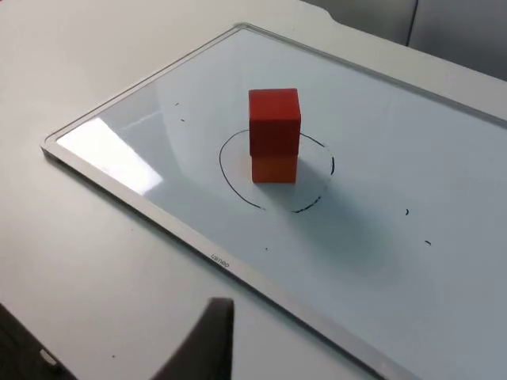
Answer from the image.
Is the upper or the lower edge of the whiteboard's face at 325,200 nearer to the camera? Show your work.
Normal (right, down, forward): x=0.00, y=-0.70, z=-0.71
Result: the lower edge
